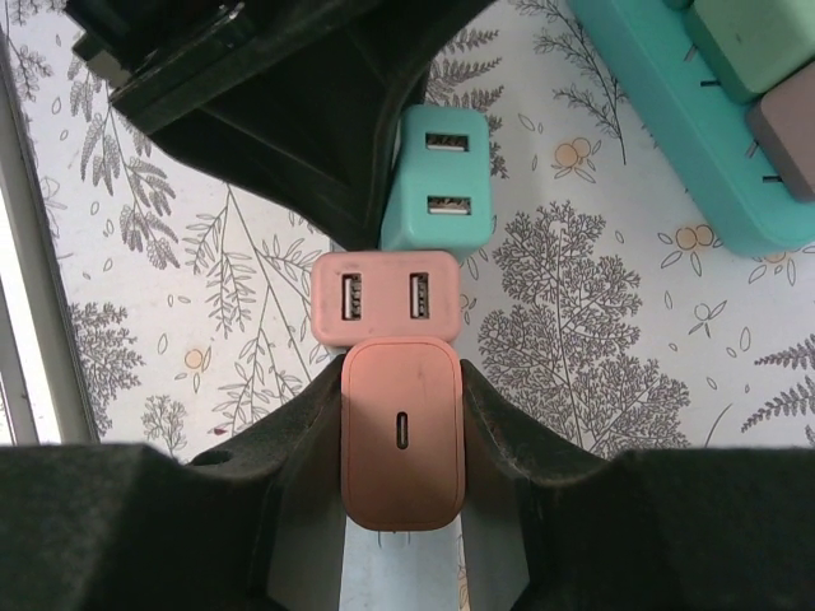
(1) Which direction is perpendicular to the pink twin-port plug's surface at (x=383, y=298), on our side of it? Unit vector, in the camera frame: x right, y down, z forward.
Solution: [-0.02, -0.13, -0.99]
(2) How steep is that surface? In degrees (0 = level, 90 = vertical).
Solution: 4°
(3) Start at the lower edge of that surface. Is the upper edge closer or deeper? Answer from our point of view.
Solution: deeper
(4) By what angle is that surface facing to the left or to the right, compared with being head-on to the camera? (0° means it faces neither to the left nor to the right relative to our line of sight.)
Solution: left by 4°
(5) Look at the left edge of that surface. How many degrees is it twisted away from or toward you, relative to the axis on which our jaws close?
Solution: away by 1°
